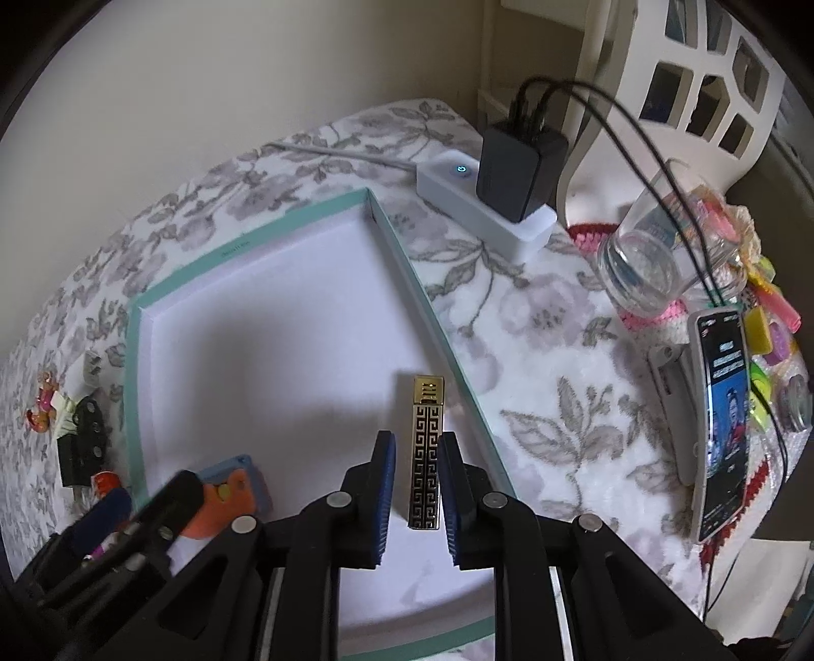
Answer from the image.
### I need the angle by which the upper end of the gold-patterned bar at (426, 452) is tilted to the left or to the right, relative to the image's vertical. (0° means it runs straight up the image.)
2 deg to the right

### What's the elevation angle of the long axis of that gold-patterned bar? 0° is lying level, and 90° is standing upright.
1 deg

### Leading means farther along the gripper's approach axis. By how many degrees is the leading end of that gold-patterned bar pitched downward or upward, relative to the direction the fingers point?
53 deg upward

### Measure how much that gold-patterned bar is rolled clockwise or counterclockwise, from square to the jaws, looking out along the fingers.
3 deg clockwise

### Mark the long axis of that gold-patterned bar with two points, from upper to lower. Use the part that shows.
(428, 375) and (423, 529)

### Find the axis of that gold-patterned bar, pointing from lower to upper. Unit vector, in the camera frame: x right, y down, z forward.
(0.05, -0.89, 0.45)

